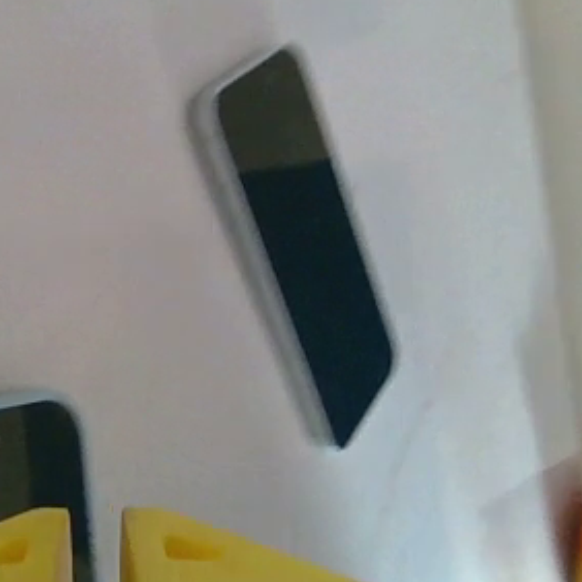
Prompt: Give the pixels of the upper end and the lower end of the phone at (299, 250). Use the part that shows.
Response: (235, 66) and (365, 441)

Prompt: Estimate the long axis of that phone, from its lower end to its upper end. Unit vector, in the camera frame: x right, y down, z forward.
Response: x=-0.30, y=-0.88, z=-0.38

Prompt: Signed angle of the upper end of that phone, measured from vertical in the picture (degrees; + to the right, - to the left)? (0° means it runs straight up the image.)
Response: -19

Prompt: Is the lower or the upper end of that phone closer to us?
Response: upper

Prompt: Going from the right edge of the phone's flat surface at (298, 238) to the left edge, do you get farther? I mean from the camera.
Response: no

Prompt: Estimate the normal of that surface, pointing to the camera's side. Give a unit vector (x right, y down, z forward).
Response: x=0.85, y=-0.06, z=-0.53

